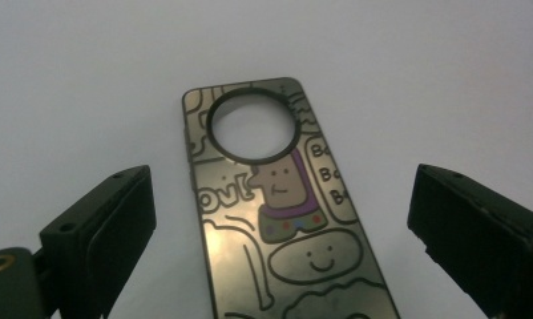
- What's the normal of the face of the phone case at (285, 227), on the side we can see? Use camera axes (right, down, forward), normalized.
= (0.10, -0.48, -0.87)
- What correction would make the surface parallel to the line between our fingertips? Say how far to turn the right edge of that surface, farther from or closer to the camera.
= Turn it closer to the camera by 3°.
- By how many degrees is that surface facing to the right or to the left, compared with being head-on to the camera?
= Right by 10°.
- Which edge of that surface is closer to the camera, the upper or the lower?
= Lower.
